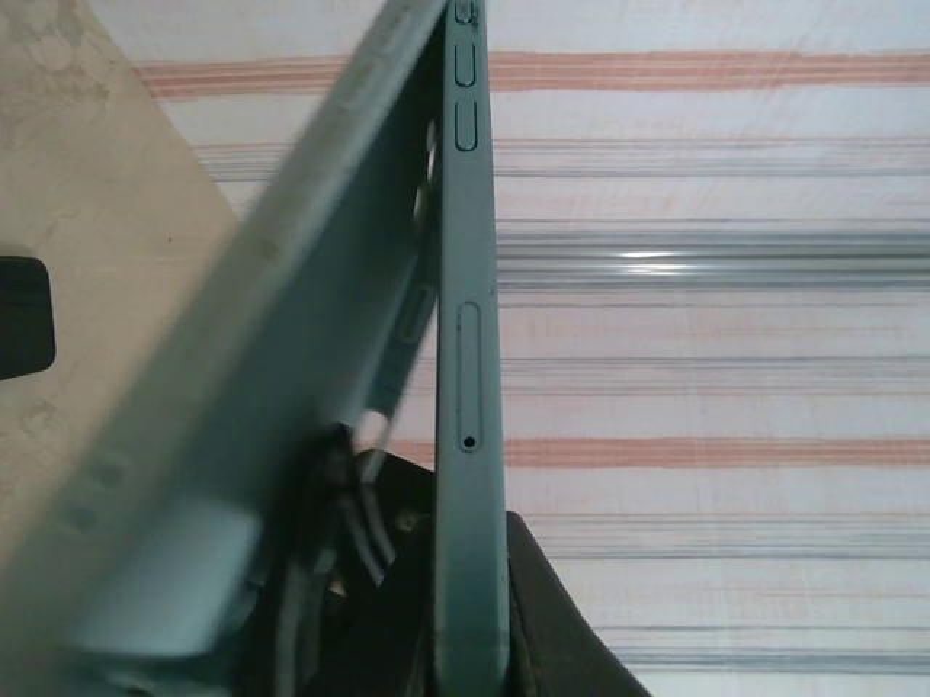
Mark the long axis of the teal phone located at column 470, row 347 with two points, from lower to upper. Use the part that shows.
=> column 473, row 696 and column 466, row 0
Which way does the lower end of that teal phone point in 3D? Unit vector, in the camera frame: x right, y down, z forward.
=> [0.01, 0.90, -0.44]
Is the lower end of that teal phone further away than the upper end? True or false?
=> false
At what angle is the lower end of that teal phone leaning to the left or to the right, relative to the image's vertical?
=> to the right by 1°
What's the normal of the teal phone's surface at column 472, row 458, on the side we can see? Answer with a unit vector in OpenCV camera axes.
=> [0.01, -0.44, -0.90]
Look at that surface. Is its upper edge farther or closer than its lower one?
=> farther
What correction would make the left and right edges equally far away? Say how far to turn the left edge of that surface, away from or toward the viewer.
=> turn it away from the viewer by 1°
